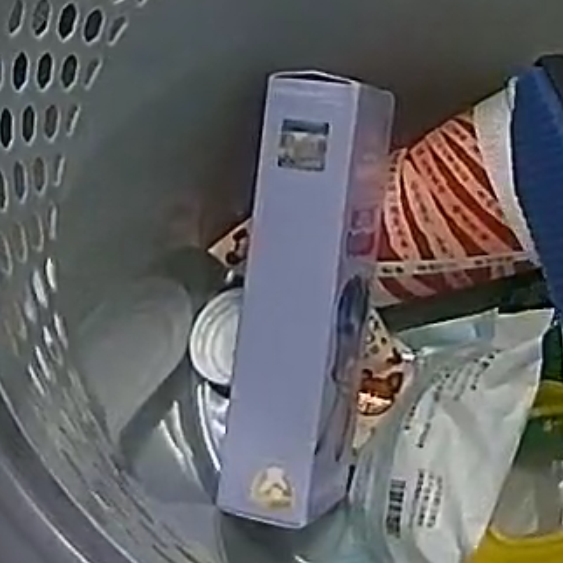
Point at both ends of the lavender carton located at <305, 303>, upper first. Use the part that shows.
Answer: <333, 75> and <274, 528>
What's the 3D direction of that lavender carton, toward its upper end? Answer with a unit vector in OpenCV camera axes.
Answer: x=0.12, y=-0.99, z=-0.12
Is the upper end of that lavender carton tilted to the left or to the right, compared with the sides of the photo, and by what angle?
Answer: 7 deg right
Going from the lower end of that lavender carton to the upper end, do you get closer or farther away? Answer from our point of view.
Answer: closer
